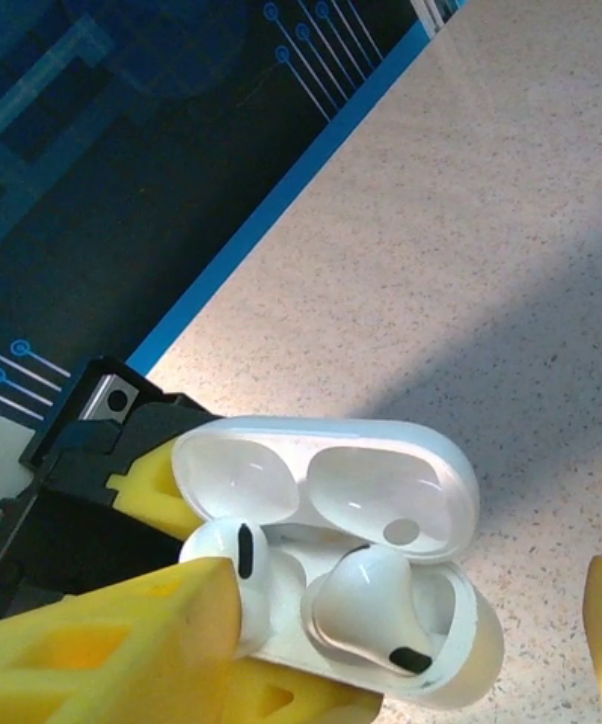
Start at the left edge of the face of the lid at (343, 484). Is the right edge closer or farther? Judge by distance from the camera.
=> Closer.
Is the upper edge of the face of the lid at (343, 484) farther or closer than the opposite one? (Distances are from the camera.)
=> Closer.
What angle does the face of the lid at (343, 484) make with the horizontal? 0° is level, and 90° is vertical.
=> 51°.
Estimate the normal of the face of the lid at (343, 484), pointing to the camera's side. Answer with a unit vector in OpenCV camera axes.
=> (-0.54, 0.33, -0.77)
